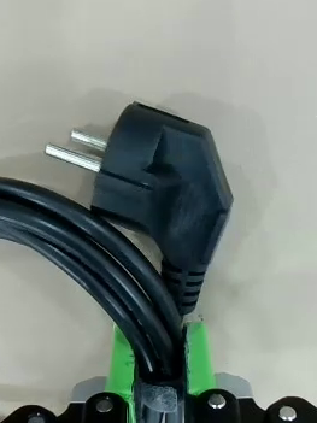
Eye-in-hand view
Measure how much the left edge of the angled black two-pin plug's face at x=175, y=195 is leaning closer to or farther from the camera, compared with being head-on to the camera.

0 deg.

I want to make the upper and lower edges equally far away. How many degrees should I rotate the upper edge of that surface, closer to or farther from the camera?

Turn it farther from the camera by 17 deg.

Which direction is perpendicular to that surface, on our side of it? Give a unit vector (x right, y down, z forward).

(-0.03, 0.32, -0.95)

